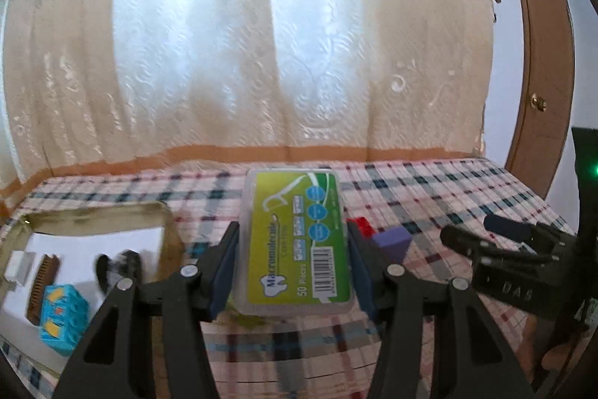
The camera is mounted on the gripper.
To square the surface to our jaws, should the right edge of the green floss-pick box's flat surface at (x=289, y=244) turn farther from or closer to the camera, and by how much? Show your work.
Normal (right, down, forward): x=0.08, y=-0.53, z=-0.84
Line between the fingertips: x=1.00, y=0.00, z=0.04
Result: Turn it closer to the camera by 3°.
